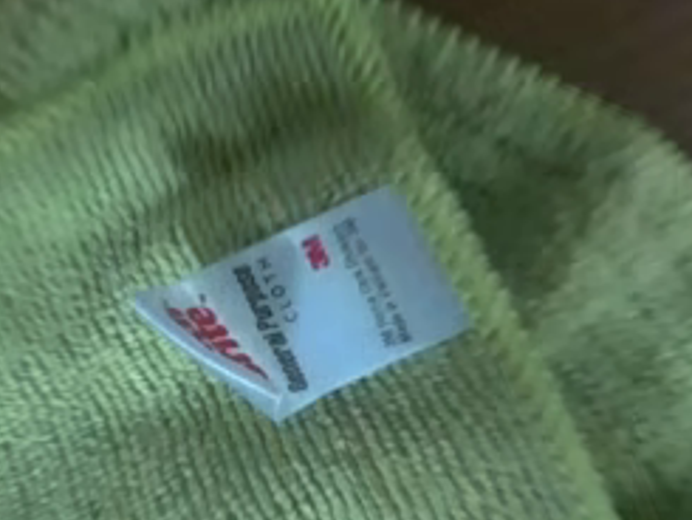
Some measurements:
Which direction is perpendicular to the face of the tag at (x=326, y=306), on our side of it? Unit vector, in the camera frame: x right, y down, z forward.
(0.06, 0.06, -1.00)
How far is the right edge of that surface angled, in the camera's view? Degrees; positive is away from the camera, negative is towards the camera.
2
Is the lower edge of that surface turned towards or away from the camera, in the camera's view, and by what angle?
away from the camera by 6°
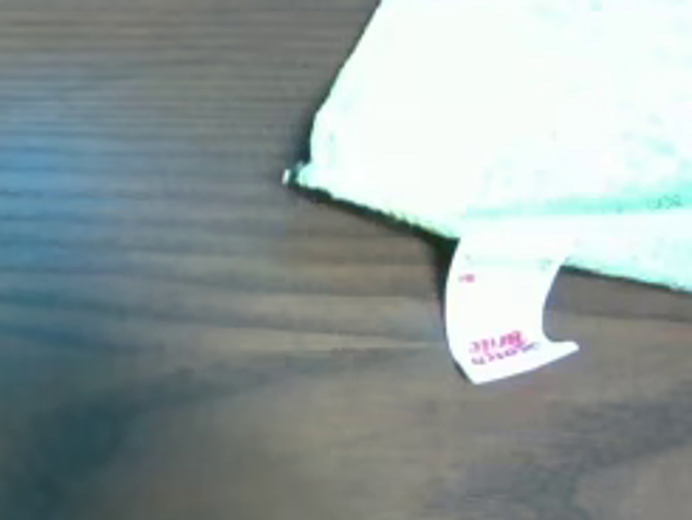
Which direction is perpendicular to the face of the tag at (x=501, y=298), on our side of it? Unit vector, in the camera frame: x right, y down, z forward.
(0.42, -0.43, -0.80)
